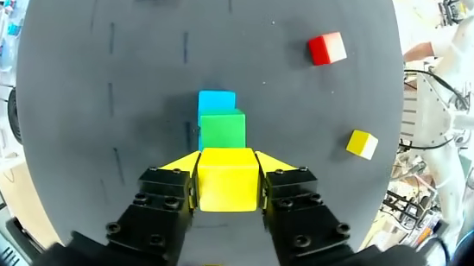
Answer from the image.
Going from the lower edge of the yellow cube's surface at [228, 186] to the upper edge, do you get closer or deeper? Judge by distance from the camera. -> closer
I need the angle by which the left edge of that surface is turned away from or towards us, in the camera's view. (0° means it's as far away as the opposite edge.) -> 0°
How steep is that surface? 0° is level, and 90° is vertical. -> 8°
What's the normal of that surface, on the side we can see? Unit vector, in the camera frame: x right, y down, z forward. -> [0.05, 0.18, -0.98]
